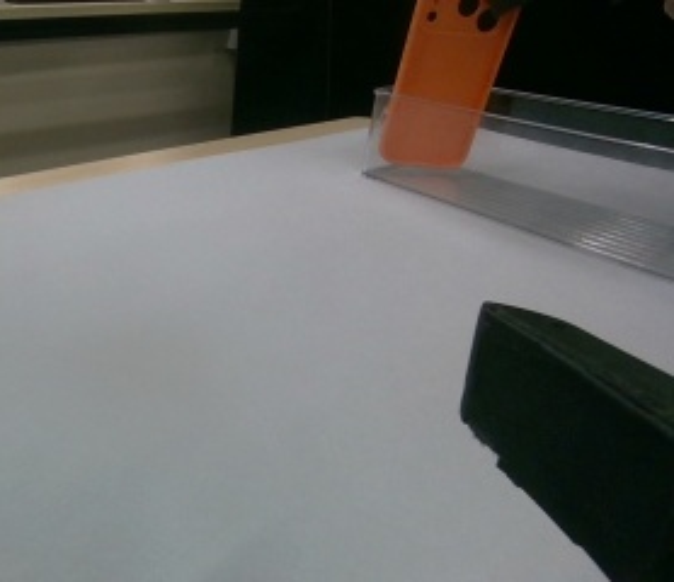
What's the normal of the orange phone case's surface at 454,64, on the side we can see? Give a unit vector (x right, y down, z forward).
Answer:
x=-0.15, y=0.41, z=-0.90
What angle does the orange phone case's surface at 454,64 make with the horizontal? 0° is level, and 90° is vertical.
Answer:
85 deg.
